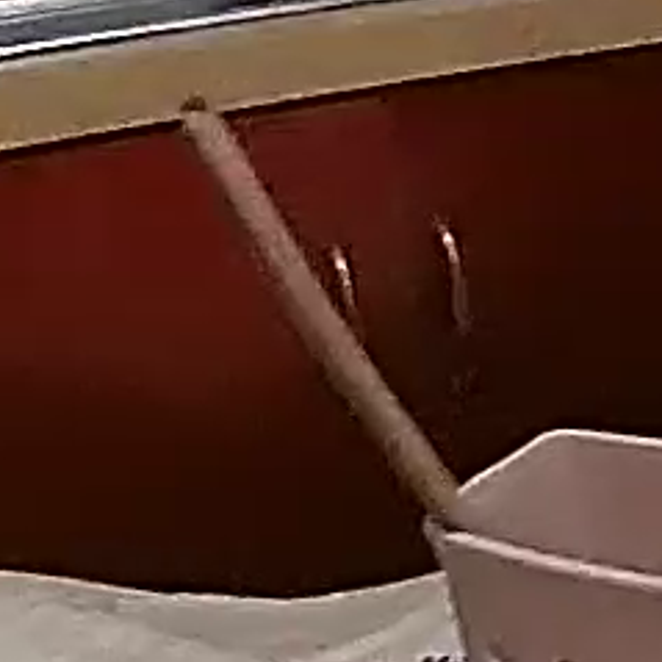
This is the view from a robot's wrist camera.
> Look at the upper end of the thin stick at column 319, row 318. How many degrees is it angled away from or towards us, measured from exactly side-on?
10 degrees towards us.
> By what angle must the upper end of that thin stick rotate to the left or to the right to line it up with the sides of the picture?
Turn it 32 degrees to the right.
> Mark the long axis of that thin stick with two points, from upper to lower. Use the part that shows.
column 191, row 103 and column 458, row 526
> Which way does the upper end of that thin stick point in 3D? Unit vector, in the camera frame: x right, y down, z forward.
x=-0.55, y=-0.81, z=-0.19
